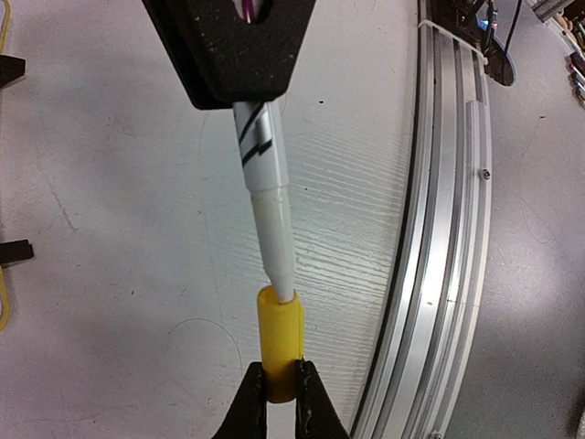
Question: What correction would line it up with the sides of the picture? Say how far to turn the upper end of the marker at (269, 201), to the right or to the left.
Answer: Turn it right by 9°.

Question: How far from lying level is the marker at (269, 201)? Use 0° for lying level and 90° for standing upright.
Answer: 24°.

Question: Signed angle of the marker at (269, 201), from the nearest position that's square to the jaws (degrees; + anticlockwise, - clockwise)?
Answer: 8

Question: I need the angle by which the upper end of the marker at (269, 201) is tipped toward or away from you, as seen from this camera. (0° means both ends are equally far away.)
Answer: Toward by 15°.

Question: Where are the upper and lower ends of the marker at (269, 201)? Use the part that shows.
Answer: (253, 99) and (286, 302)

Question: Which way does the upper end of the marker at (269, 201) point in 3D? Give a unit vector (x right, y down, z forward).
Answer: [-0.13, -0.94, -0.30]

